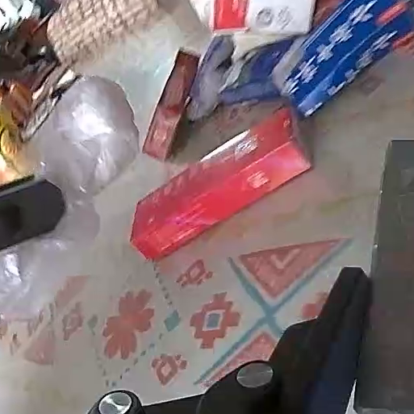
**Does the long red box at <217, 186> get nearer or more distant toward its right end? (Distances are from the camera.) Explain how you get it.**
Ends: right <304, 130>; left <133, 244>
Axis, left to right (right, down, forward): [0.76, -0.48, -0.43]
Result: nearer

